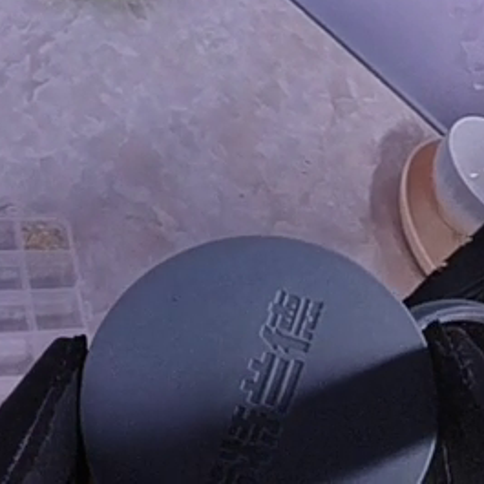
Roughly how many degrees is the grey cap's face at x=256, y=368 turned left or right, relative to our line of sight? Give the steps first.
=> Normal (right, down, forward): (0.07, -0.30, -0.95)
Result: 5 degrees right.
